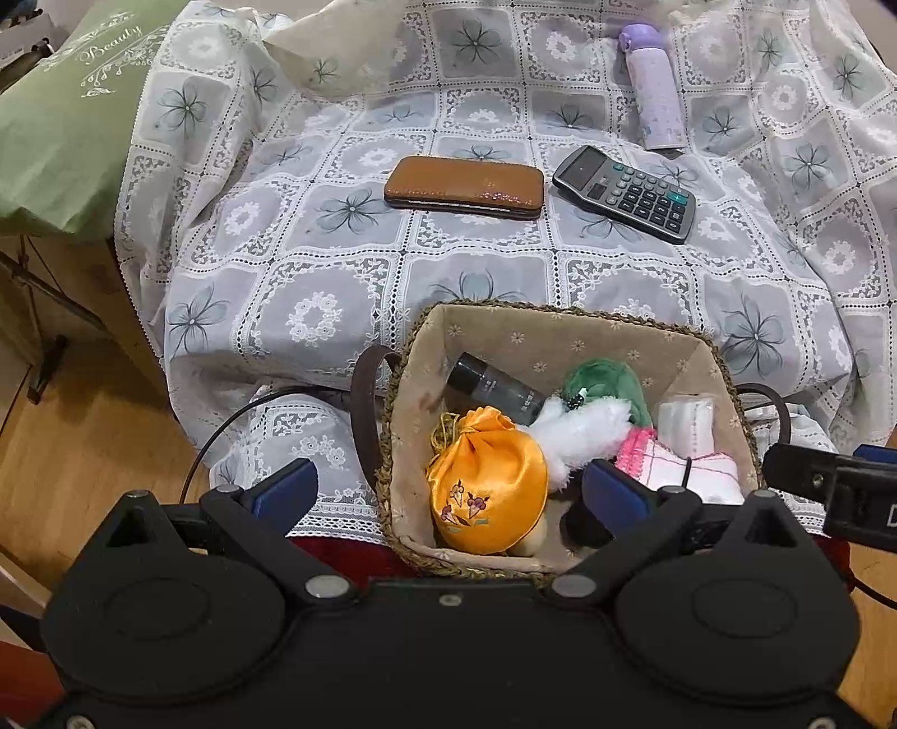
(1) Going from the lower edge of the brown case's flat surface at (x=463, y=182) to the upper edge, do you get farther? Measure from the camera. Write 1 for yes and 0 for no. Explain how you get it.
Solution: Normal (right, down, forward): (-0.04, -0.53, -0.85)
Result: 1
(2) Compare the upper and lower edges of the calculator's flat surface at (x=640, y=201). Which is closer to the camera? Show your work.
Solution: Normal (right, down, forward): (-0.03, -0.56, -0.83)
Result: lower
